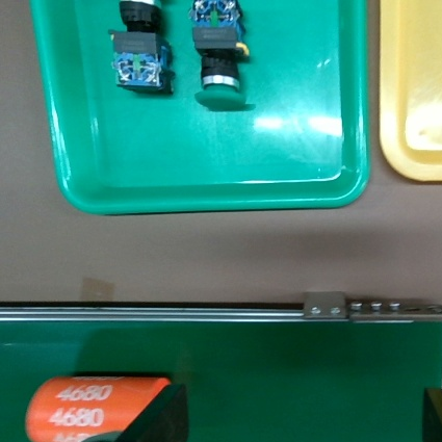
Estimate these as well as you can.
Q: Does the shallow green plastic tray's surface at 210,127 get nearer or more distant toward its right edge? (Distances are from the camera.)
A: Nearer.
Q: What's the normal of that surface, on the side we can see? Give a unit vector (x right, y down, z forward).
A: x=-0.28, y=0.09, z=-0.96
